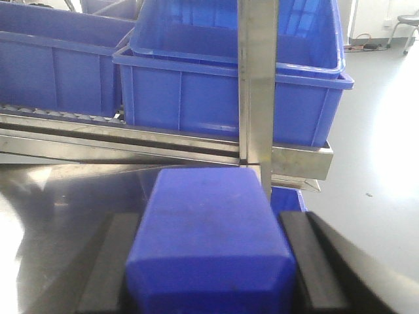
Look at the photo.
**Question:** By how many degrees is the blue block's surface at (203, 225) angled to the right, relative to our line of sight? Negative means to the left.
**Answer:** -4

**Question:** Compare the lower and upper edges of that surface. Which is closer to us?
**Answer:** lower

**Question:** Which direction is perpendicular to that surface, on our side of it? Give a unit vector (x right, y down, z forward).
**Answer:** [-0.03, -0.92, -0.39]

